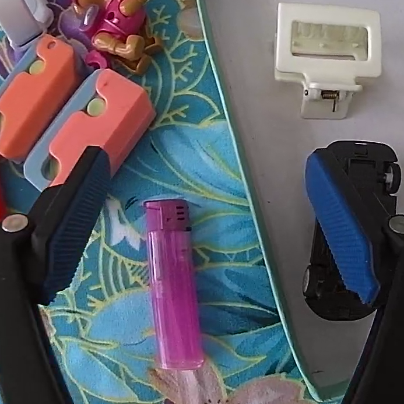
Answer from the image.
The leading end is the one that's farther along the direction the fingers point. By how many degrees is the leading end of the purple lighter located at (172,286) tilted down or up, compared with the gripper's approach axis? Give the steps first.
Ends: upper (167,199); lower (180,371)
Axis, lower to upper (right, down, forward): [-0.07, -0.99, 0.08]
Fingers: [0.00, -0.62, 0.78]
Result: 47° up

